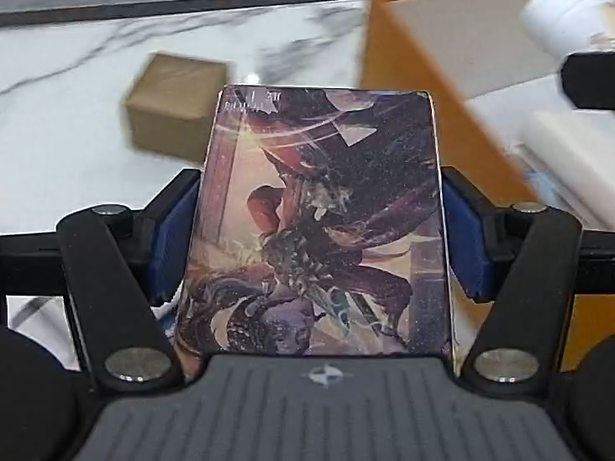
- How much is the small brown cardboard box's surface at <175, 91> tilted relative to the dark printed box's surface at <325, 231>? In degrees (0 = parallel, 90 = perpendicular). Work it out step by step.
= Normal (right, down, forward): (0.01, -0.57, -0.82)
Other normal: (-0.04, -0.46, -0.89)
Result: 8°
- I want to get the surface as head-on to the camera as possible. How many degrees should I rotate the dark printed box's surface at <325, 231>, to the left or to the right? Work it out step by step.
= Normal (right, down, forward): (-0.04, -0.46, -0.89)
Result: turn it 1° to the right
